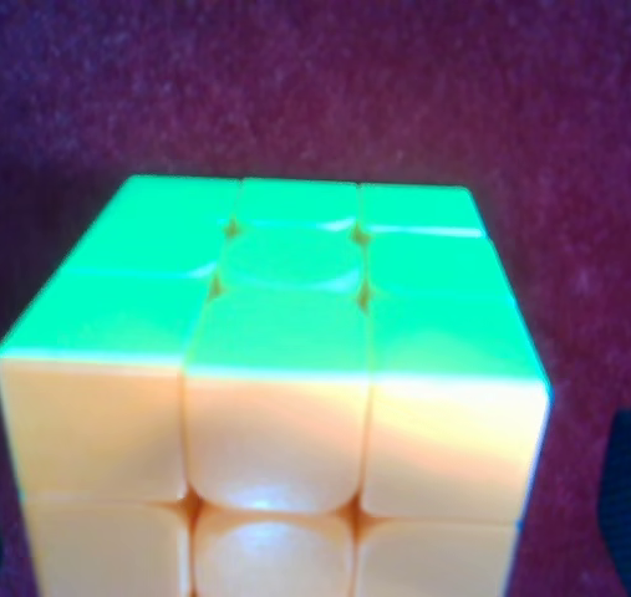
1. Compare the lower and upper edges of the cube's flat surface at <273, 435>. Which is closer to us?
Upper
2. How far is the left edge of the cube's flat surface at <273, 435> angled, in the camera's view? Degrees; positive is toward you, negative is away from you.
-6
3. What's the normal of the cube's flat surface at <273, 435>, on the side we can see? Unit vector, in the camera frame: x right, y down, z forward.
(-0.03, 0.48, -0.88)
